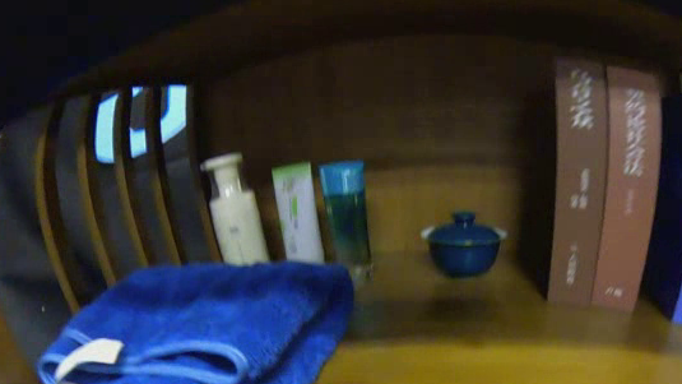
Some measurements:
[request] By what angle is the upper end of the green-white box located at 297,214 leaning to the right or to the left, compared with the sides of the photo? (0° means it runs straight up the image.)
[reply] Left by 8 degrees
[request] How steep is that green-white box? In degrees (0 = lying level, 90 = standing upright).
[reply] 82 degrees
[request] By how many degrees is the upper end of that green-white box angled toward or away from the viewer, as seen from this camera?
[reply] Toward by 3 degrees
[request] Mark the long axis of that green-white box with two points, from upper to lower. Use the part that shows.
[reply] 291,164 and 305,265
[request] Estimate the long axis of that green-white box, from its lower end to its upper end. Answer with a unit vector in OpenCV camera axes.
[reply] [-0.12, -0.99, -0.01]
